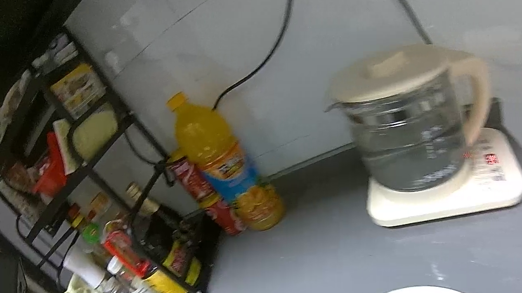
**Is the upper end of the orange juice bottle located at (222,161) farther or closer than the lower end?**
closer

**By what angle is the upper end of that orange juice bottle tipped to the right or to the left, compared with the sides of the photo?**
36 deg to the left

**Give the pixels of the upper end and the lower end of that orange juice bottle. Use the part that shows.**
(175,94) and (271,227)

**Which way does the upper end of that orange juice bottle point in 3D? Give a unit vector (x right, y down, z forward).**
x=-0.53, y=-0.80, z=-0.26

